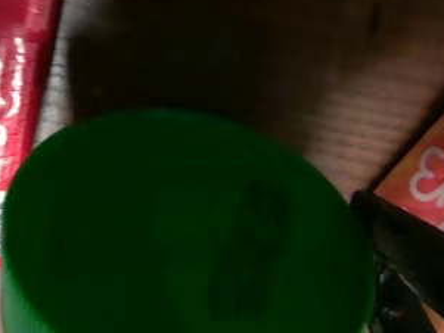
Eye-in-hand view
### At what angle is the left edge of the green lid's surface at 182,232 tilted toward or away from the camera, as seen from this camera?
14 deg toward

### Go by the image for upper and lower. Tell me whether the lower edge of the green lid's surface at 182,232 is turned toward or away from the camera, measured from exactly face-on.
toward

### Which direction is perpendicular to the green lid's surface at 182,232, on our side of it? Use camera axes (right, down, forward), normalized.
(0.24, -0.68, -0.69)

